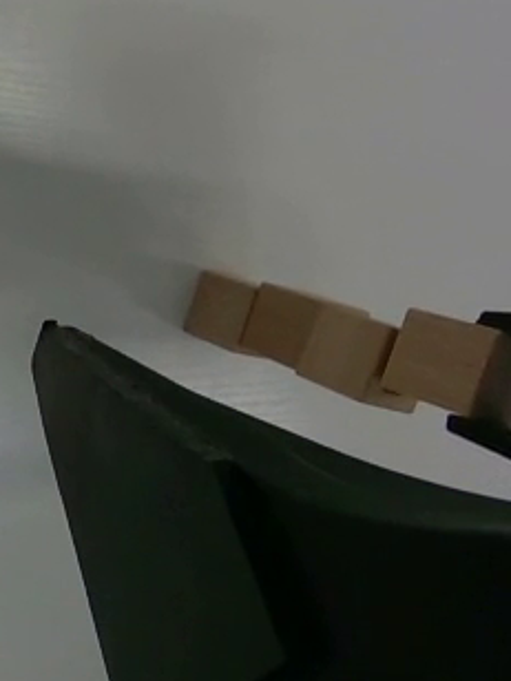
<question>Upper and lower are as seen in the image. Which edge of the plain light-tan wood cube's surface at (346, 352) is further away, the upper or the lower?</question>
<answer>Upper.</answer>
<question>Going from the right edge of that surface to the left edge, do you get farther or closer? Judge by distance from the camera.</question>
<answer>Farther.</answer>
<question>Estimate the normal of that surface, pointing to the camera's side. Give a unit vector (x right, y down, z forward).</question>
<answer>x=-0.59, y=-0.16, z=-0.79</answer>
